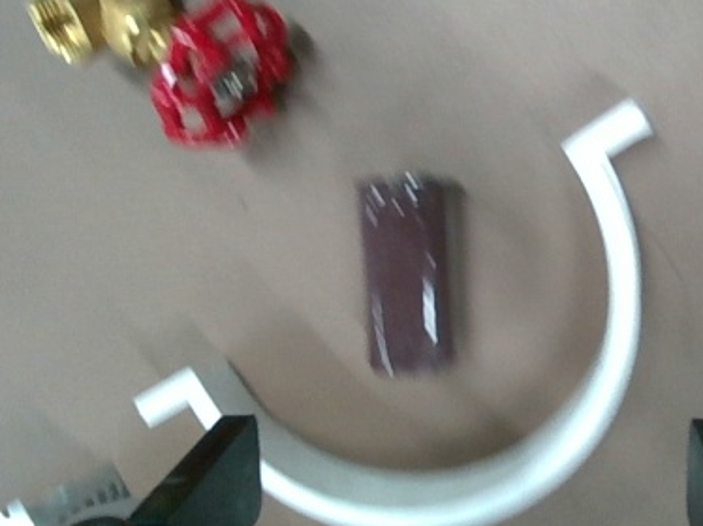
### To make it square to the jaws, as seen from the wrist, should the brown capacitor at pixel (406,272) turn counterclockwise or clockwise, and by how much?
0°

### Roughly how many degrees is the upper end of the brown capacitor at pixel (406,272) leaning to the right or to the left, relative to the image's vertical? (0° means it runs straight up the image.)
left by 2°

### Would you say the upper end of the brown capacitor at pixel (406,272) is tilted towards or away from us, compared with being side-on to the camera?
towards

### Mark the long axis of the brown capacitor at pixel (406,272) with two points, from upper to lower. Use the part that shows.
(403,173) and (411,373)

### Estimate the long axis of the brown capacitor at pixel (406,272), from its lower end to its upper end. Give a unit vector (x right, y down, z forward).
x=-0.06, y=-0.97, z=-0.22

